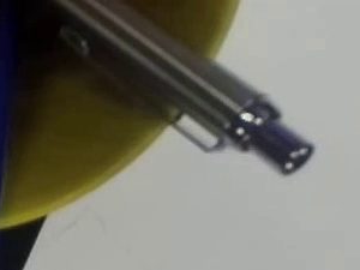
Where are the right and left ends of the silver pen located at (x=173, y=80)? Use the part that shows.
(x=312, y=153) and (x=43, y=12)
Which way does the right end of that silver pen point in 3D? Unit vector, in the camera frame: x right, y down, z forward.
x=0.76, y=0.50, z=-0.40
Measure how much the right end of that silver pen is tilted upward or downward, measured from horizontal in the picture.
Down by 28°
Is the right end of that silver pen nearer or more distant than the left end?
Nearer
